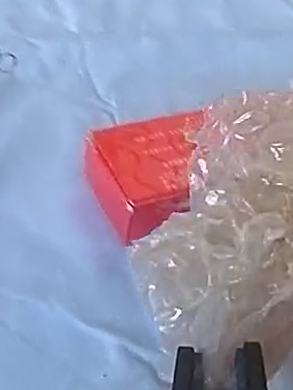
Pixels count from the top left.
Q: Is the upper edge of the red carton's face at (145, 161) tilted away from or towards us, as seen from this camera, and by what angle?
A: 44° away
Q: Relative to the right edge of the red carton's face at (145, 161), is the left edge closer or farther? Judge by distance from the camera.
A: closer
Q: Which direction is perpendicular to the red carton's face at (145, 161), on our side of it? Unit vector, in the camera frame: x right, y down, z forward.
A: x=0.13, y=-0.65, z=-0.75
